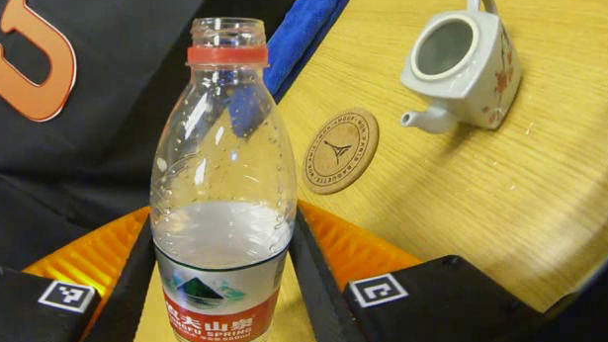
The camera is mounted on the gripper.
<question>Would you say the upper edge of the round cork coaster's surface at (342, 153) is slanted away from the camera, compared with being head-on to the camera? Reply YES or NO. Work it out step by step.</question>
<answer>Normal (right, down, forward): (-0.71, -0.38, -0.59)
Result: YES</answer>
